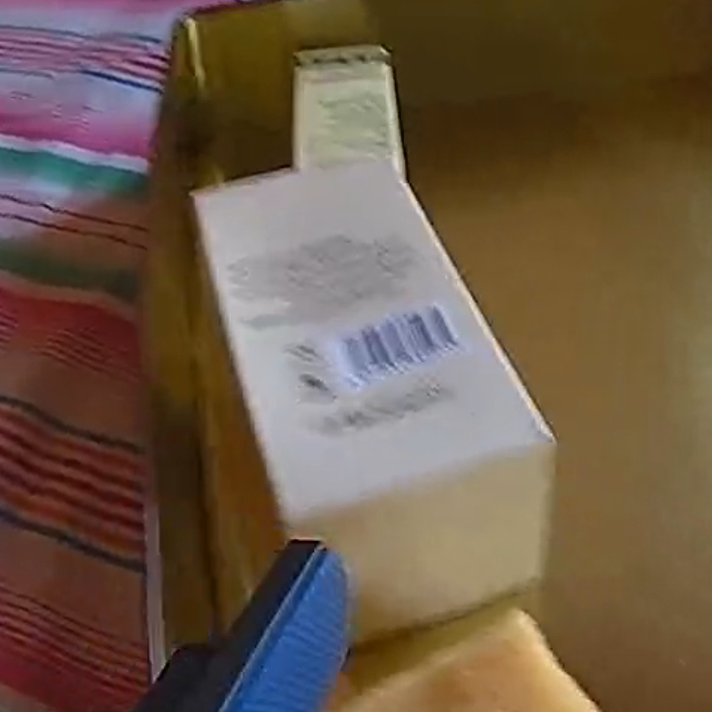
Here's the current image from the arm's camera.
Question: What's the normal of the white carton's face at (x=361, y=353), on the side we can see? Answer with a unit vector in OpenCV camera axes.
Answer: (-0.10, -0.67, -0.74)

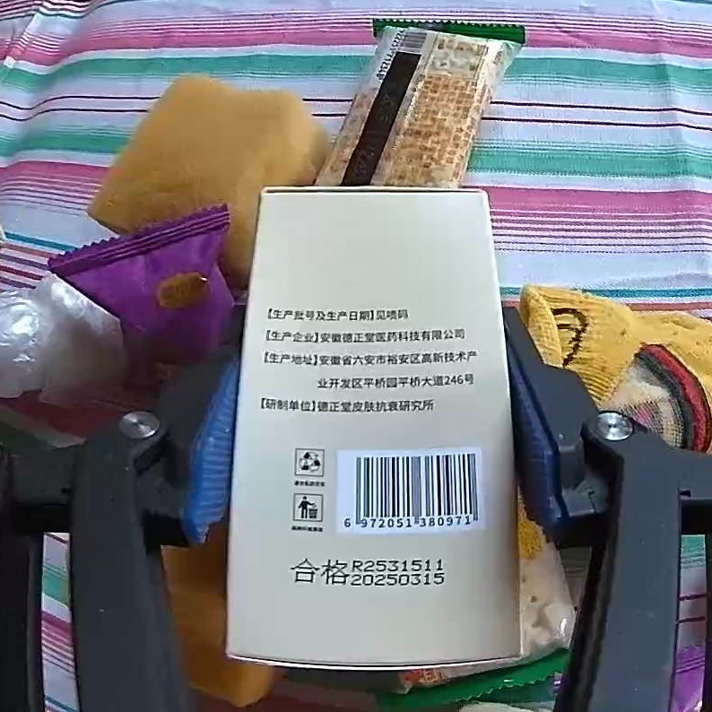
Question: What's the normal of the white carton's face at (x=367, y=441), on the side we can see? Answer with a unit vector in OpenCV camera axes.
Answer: (-0.06, -0.35, -0.94)

